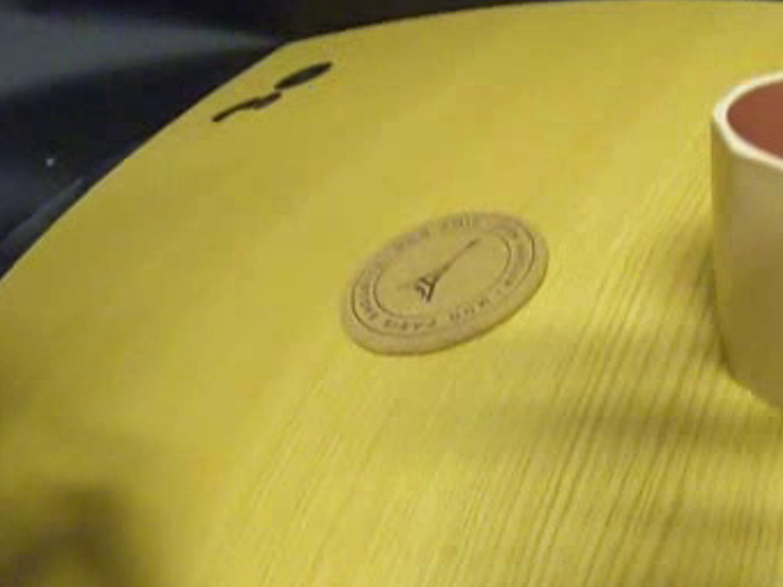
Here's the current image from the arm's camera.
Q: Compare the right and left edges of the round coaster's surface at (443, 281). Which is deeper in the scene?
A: the left edge
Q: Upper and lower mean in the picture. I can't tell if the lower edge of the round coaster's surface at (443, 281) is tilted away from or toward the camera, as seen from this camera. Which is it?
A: toward the camera
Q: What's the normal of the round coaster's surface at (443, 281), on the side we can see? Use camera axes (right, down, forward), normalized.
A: x=-0.36, y=-0.73, z=-0.58
